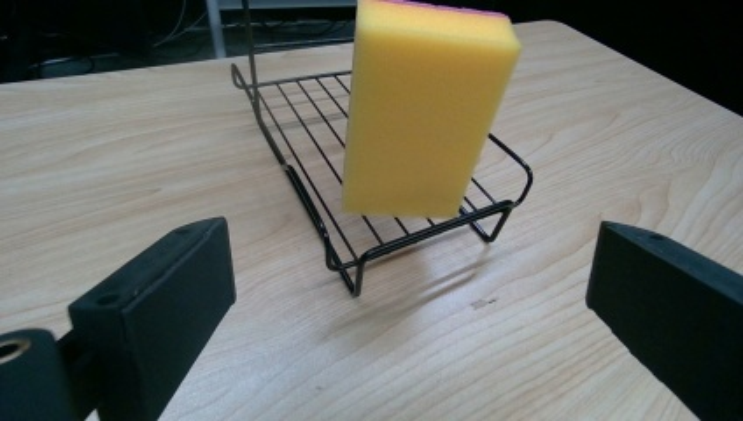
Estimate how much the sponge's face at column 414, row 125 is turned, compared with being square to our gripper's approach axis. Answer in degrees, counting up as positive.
-28
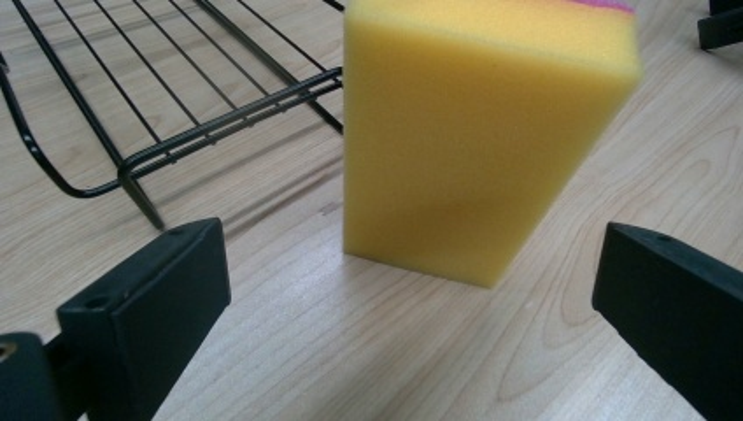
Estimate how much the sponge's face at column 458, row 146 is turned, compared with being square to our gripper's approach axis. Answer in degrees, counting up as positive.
-36
